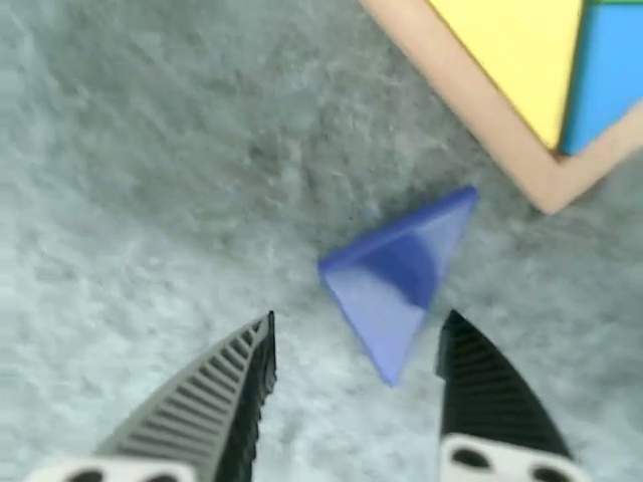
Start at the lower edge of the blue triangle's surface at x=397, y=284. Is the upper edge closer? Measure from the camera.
Yes
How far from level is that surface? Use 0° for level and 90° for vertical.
4 degrees
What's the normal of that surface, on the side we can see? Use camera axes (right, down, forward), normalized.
[0.00, 0.33, -0.95]
